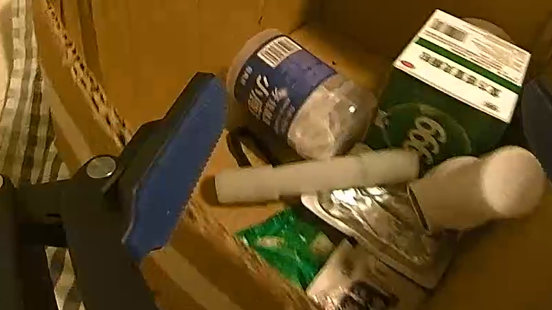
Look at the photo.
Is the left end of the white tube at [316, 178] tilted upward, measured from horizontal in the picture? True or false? False
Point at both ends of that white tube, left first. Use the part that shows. [213, 189] and [419, 159]
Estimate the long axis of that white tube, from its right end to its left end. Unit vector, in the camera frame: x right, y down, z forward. [-0.99, 0.14, 0.08]
